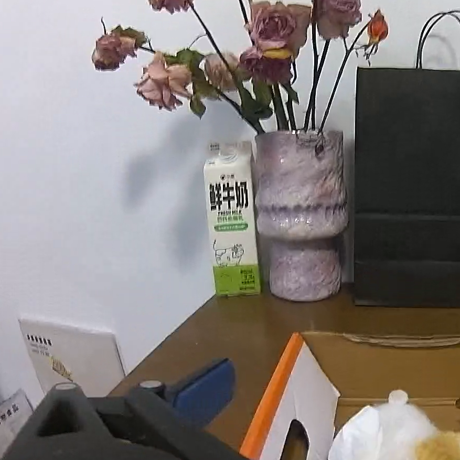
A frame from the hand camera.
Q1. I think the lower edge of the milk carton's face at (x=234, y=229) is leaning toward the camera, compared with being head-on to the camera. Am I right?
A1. No.

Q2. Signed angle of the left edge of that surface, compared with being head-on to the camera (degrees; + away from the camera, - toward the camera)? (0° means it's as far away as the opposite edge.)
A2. 10

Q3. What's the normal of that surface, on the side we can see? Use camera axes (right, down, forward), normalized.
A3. (-0.18, 0.18, -0.97)

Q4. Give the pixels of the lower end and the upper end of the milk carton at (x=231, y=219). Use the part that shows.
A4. (x=238, y=296) and (x=228, y=142)

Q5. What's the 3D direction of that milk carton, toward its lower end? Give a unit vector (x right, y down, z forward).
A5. (0.08, 0.98, 0.16)

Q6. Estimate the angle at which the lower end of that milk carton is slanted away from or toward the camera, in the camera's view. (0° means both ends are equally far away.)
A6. Away by 8°.

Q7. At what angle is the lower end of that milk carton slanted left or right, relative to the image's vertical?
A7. Right by 4°.

